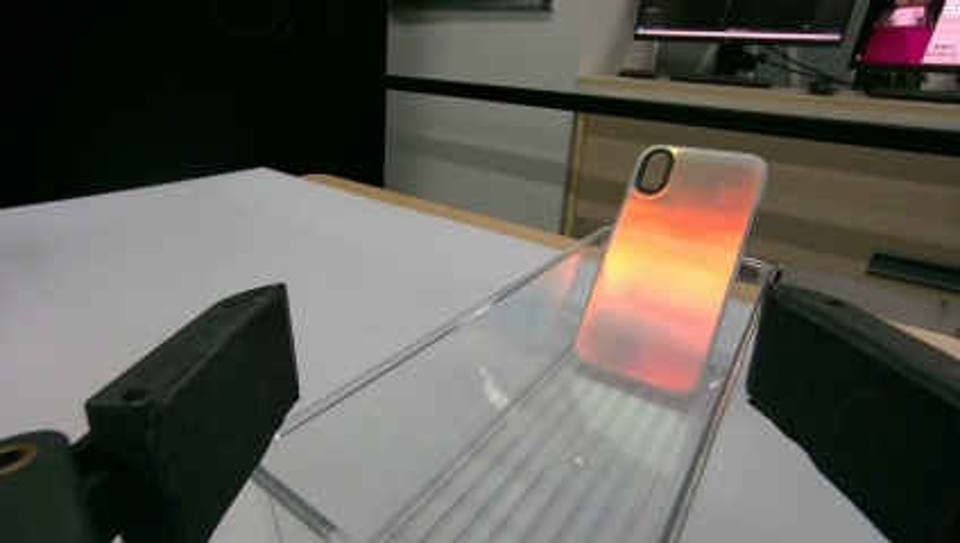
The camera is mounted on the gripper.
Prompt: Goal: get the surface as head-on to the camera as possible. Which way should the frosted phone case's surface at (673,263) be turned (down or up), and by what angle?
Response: turn it down by 16°

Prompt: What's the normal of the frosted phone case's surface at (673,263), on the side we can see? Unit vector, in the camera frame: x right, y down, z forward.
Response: (-0.40, -0.26, -0.88)

